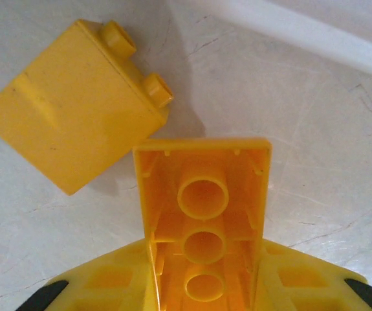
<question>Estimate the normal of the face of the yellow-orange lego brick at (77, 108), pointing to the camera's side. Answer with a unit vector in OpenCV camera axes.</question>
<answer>x=-0.02, y=0.39, z=-0.92</answer>
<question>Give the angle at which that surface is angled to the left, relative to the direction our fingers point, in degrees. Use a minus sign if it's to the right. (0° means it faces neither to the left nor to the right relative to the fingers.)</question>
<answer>-2</answer>
